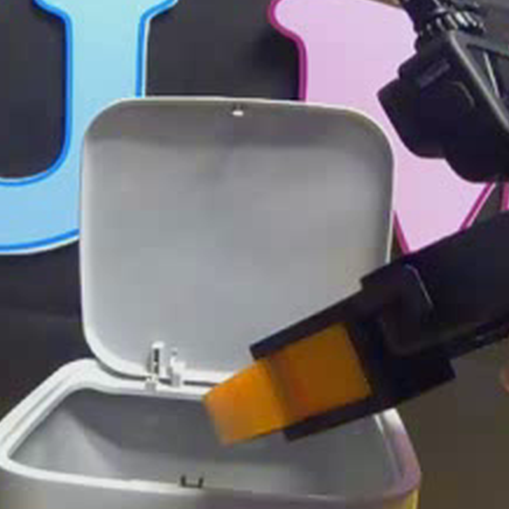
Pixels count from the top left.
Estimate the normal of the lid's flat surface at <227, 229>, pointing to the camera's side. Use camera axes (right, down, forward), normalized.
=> [0.01, 0.17, -0.99]
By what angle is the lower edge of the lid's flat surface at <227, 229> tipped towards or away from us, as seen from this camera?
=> away from us by 7°
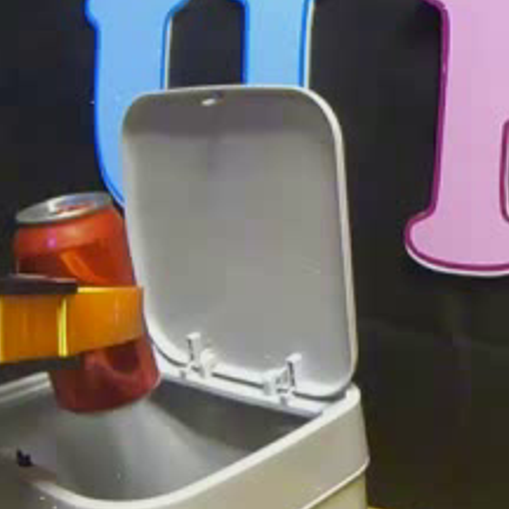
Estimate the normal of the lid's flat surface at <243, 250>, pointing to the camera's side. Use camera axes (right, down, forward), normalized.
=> [-0.69, 0.24, -0.68]
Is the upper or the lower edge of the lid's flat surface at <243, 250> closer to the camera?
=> the upper edge
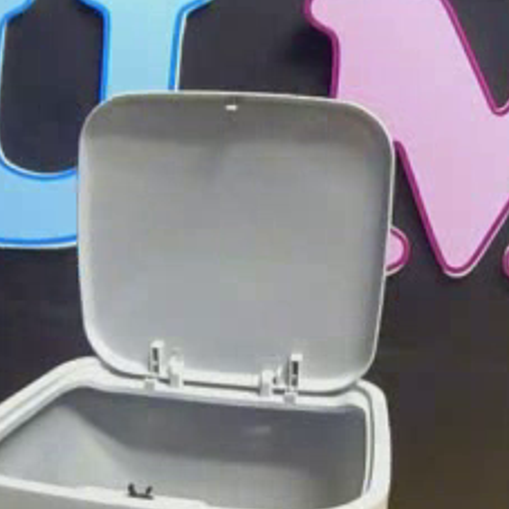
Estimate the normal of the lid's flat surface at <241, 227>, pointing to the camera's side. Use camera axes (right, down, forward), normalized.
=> [-0.12, 0.17, -0.98]
